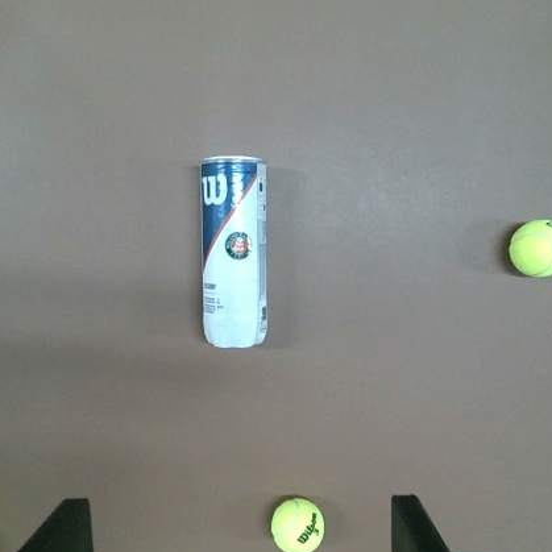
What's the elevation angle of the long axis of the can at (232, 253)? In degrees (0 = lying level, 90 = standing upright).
2°

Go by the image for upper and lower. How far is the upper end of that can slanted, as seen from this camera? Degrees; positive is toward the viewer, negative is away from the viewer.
4

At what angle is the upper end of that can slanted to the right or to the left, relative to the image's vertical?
to the left by 3°

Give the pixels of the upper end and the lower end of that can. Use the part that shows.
(227, 156) and (237, 347)

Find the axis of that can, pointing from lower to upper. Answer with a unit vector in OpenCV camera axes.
[-0.04, -0.99, -0.12]

